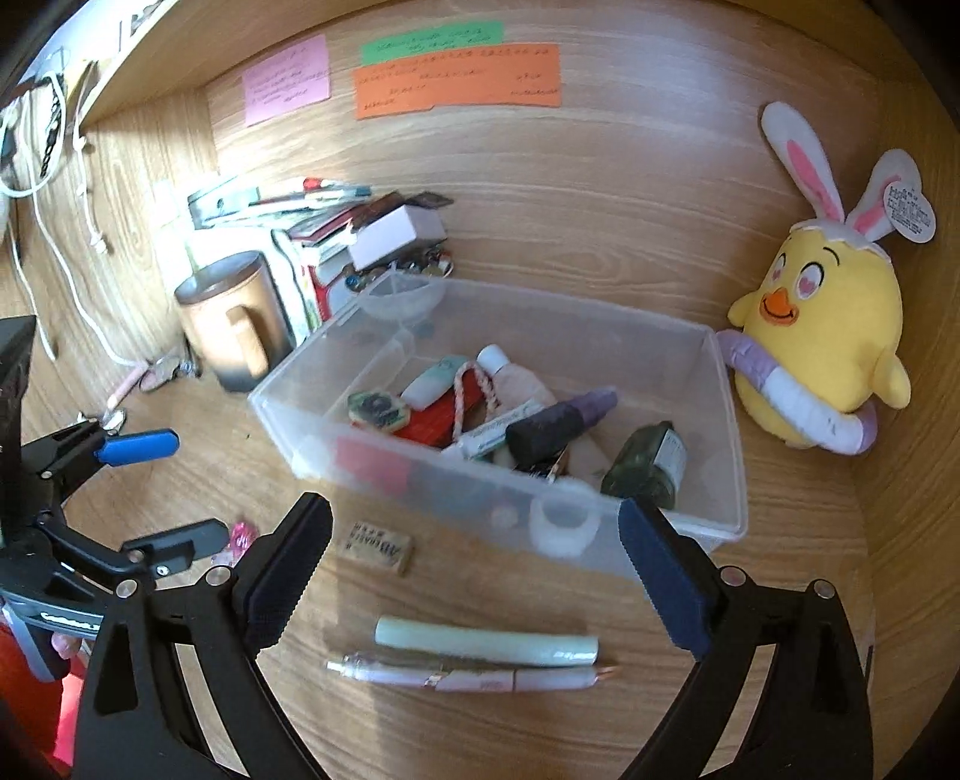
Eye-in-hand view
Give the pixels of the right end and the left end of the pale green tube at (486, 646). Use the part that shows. (598, 651) and (376, 627)
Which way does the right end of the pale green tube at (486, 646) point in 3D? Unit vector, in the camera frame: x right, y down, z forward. x=0.99, y=0.06, z=-0.12
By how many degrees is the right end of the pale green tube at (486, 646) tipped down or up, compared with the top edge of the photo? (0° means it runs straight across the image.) 6 degrees down
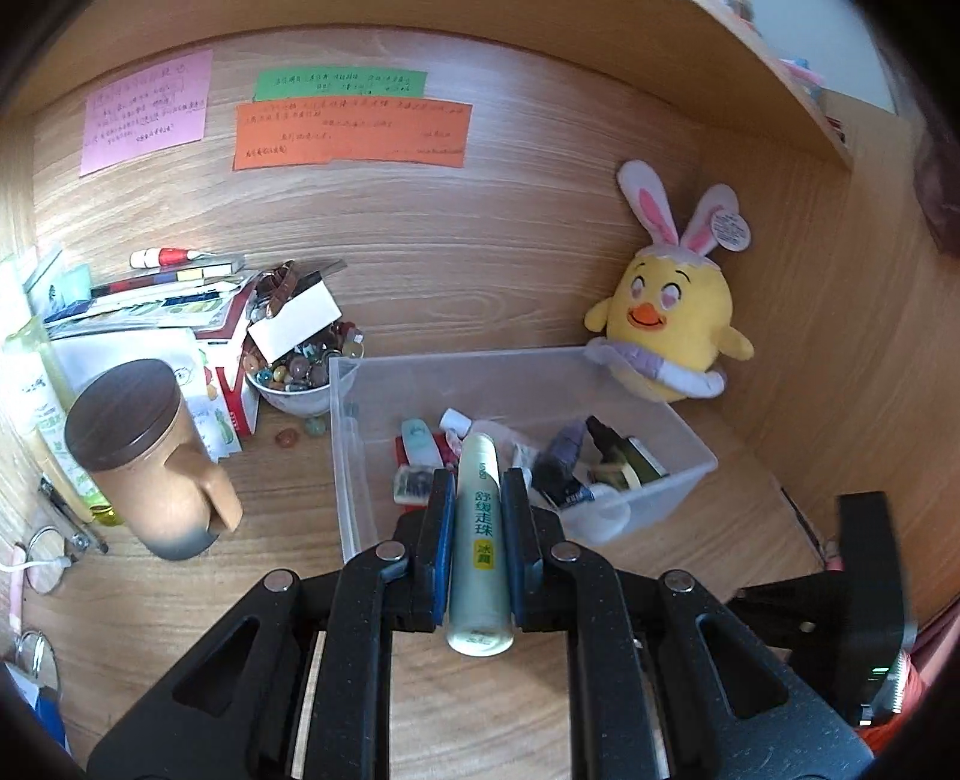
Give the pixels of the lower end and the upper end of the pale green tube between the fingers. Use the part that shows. (478, 656) and (479, 433)
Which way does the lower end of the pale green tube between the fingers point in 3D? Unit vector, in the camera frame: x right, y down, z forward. x=0.00, y=0.42, z=-0.91
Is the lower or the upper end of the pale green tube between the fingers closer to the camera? Lower
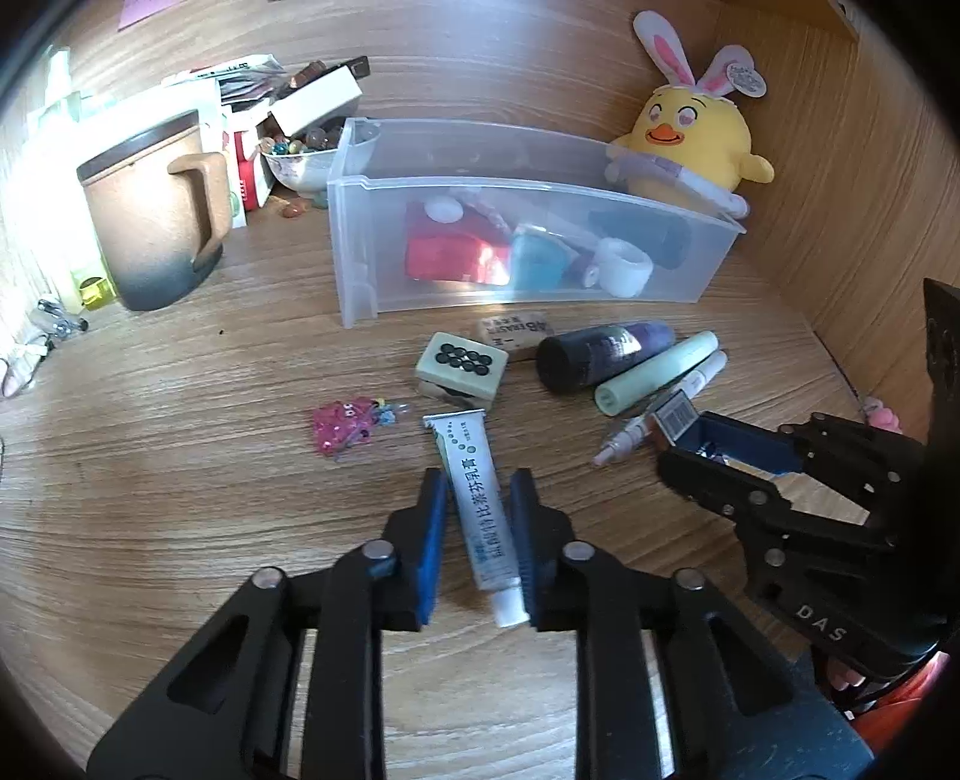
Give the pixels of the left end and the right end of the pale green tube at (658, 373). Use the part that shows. (596, 406) and (717, 338)
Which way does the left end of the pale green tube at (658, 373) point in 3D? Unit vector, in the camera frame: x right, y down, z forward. x=-0.85, y=0.32, z=-0.42
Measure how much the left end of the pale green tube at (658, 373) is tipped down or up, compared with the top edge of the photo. 30 degrees down
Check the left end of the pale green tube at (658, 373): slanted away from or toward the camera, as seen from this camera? Toward
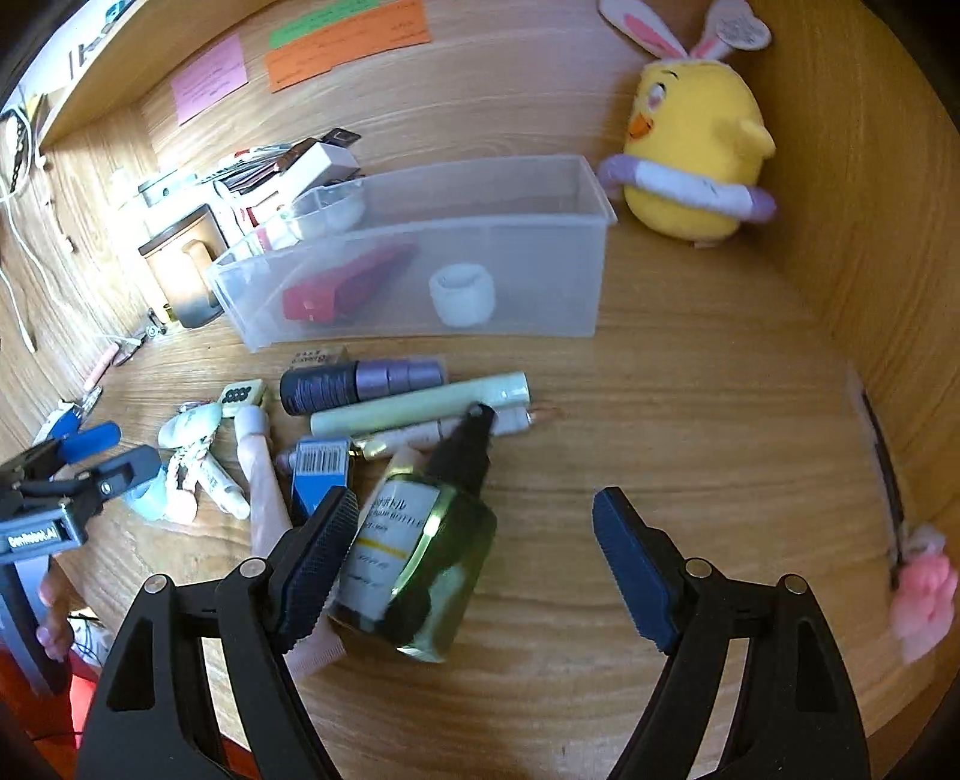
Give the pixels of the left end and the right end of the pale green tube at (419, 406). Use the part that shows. (311, 429) and (527, 383)
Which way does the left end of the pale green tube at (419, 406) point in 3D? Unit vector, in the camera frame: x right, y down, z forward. x=-0.98, y=0.20, z=0.00
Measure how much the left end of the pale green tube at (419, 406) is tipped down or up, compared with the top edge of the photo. 12 degrees down
